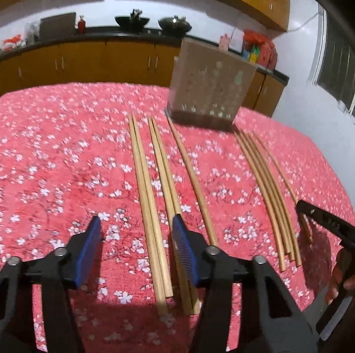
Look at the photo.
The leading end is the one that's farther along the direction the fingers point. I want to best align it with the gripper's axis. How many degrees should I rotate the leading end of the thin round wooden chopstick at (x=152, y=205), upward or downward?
Turn it down by 33°

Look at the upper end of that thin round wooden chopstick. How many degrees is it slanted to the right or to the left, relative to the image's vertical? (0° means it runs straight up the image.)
Left by 11°

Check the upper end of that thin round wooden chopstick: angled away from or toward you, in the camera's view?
Away

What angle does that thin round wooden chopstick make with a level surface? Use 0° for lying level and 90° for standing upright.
1°

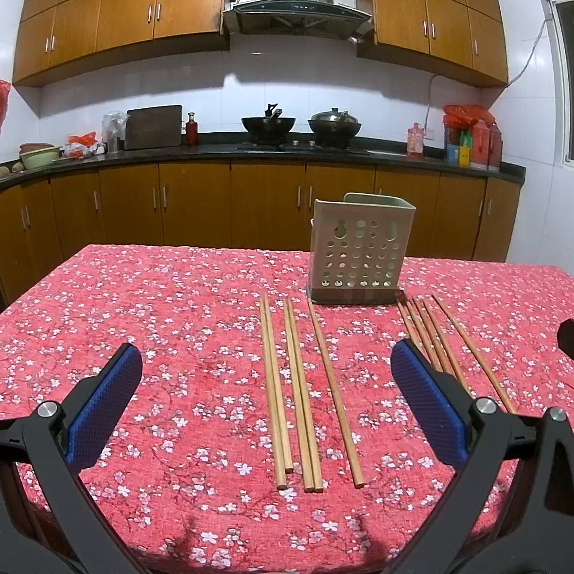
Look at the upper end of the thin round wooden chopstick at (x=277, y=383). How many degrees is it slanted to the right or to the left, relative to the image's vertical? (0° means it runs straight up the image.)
Left by 8°

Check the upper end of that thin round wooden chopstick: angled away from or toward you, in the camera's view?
Away

